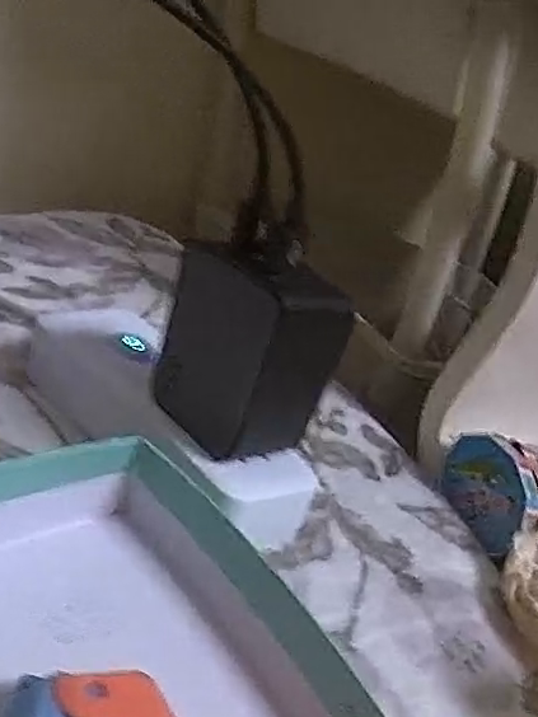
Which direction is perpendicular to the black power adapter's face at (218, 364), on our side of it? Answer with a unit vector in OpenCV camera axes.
x=-0.63, y=0.14, z=-0.76

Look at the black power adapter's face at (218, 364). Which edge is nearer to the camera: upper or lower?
The upper edge

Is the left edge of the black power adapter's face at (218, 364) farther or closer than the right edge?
Farther

